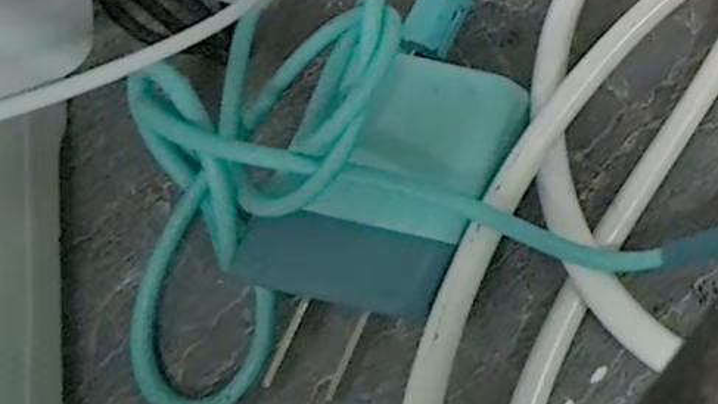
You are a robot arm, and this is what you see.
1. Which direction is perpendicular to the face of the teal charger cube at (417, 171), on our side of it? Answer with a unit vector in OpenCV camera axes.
[-0.38, -0.18, -0.91]
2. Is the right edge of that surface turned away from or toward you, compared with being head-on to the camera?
Toward me.
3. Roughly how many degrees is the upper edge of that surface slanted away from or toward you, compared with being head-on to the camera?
12° away from me.
